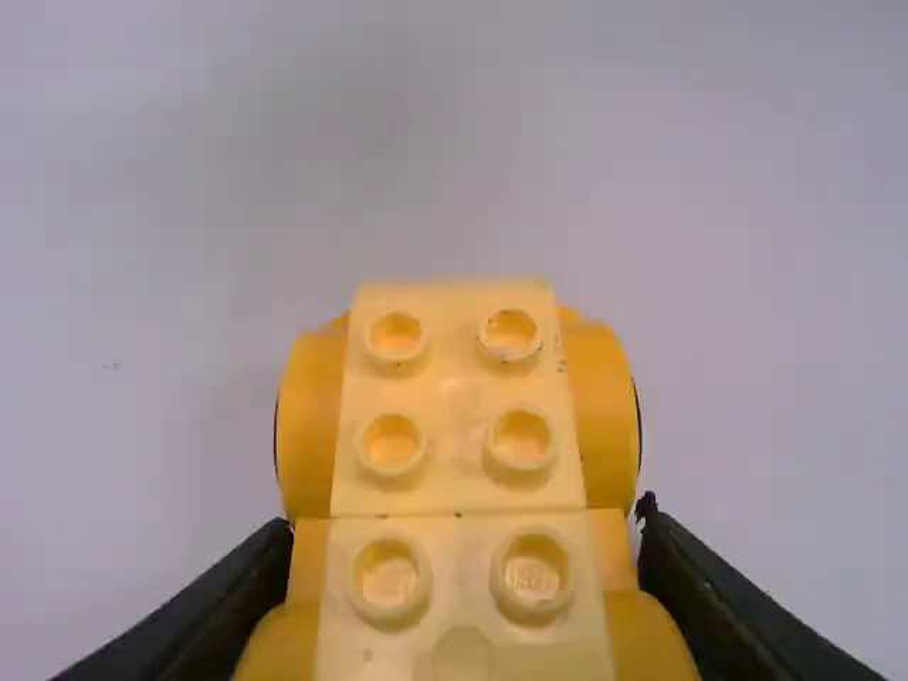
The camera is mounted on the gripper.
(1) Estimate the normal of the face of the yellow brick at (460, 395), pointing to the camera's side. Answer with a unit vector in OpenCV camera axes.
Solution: (0.03, -0.51, -0.86)
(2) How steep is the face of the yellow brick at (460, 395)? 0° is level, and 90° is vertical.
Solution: 7°
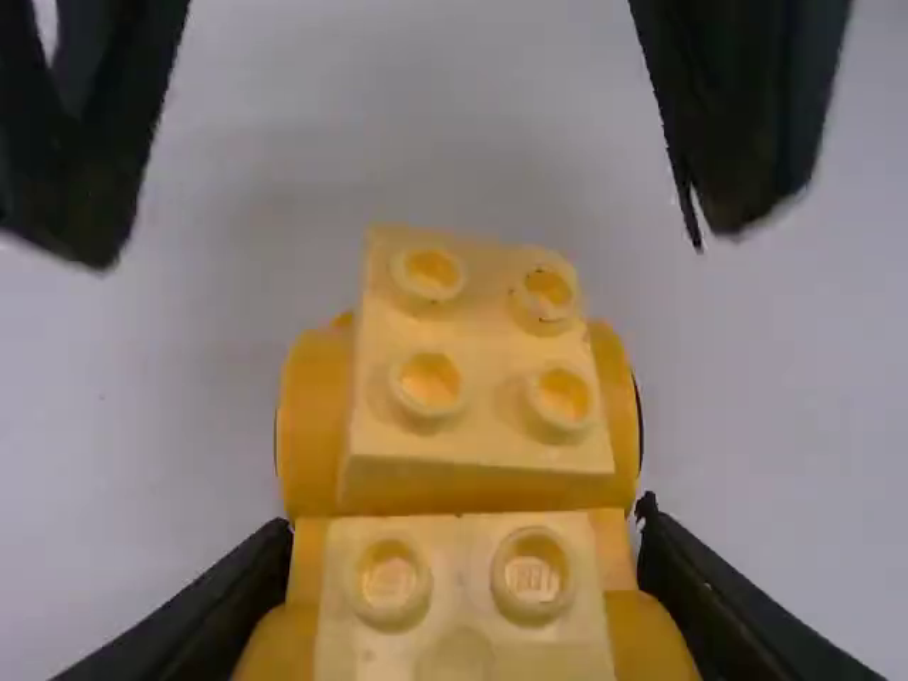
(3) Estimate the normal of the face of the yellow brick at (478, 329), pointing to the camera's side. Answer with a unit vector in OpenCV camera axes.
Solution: (0.15, -0.45, -0.88)
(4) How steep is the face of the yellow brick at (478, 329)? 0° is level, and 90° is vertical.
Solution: 12°
